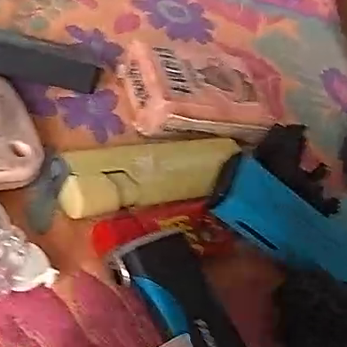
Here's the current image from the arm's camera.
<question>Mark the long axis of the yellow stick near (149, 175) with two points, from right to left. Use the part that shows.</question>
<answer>(243, 159) and (56, 192)</answer>
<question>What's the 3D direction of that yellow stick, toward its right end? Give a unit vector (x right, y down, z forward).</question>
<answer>[0.76, -0.14, 0.63]</answer>
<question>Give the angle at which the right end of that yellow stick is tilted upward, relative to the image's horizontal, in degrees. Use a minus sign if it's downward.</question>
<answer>10</answer>
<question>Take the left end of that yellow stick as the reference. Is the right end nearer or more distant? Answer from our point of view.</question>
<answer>More distant.</answer>
